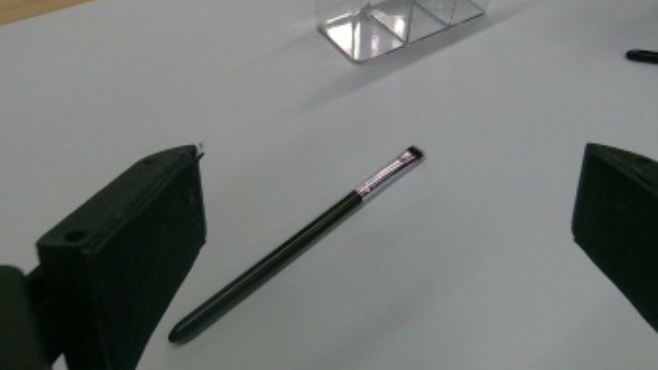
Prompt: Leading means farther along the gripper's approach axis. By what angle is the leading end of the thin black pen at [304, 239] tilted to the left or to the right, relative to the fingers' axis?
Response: 51 degrees right.

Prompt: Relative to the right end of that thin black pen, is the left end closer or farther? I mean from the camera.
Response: Closer.

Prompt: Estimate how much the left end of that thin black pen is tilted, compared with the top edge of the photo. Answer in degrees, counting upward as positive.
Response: -38

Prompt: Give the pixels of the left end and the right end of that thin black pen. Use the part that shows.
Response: [171, 342] and [419, 149]

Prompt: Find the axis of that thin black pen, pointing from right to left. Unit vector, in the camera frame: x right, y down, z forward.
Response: x=-0.75, y=0.54, z=-0.38

